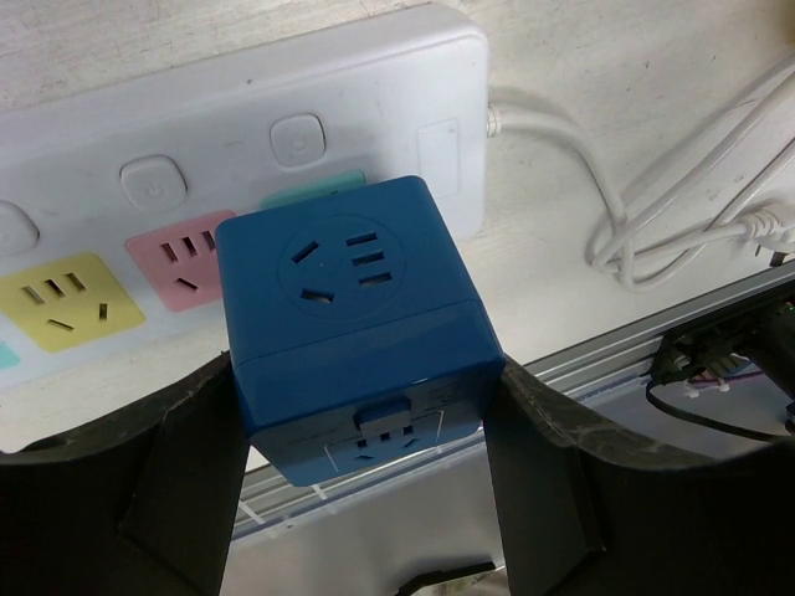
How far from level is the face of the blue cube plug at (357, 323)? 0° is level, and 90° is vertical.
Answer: 77°
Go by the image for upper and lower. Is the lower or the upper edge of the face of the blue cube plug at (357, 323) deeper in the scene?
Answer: Upper
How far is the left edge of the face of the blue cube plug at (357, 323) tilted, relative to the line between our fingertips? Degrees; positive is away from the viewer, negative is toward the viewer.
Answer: 1
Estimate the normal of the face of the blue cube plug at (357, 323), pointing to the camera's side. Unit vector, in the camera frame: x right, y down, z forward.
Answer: (0.00, -0.51, -0.86)
